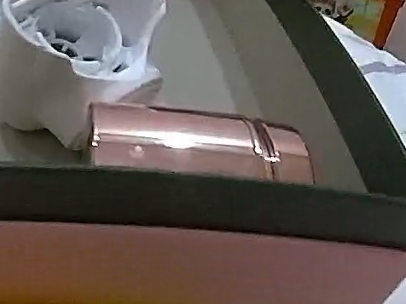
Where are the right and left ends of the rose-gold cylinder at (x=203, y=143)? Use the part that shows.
(x=315, y=163) and (x=89, y=129)

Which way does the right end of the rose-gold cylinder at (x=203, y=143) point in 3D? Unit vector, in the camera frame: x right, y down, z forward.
[0.98, 0.12, 0.17]

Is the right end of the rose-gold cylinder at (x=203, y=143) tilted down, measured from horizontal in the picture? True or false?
true

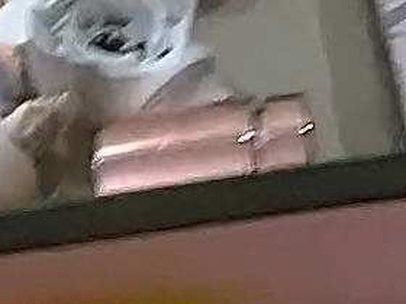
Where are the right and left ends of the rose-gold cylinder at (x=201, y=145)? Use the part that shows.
(x=313, y=129) and (x=89, y=161)

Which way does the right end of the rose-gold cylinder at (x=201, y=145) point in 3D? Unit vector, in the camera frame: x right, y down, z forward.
[0.98, -0.14, -0.14]

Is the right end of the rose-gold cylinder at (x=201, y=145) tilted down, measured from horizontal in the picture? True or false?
false

